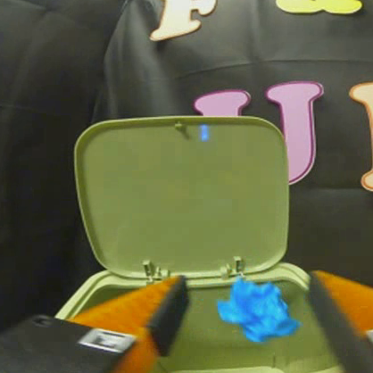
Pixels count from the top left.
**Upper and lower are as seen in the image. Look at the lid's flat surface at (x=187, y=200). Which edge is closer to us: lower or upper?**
upper

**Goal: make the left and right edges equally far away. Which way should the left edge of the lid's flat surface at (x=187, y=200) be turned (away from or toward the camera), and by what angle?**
turn it toward the camera by 1 degree

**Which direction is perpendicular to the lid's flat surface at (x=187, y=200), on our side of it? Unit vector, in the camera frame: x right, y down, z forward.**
x=-0.02, y=0.16, z=-0.99

